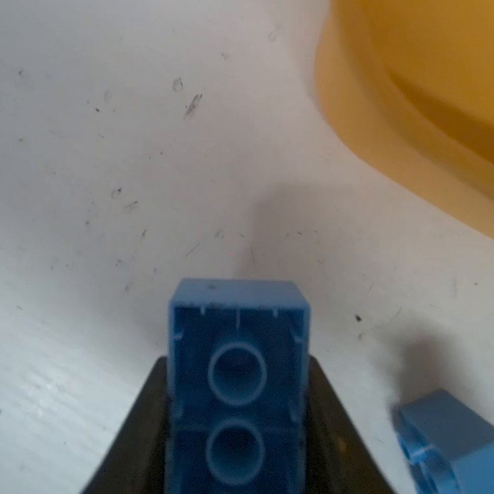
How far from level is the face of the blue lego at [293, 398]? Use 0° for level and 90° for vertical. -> 3°.
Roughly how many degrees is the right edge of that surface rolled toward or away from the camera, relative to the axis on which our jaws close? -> Toward by 1°.
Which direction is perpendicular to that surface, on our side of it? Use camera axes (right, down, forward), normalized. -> (0.03, 0.02, -1.00)
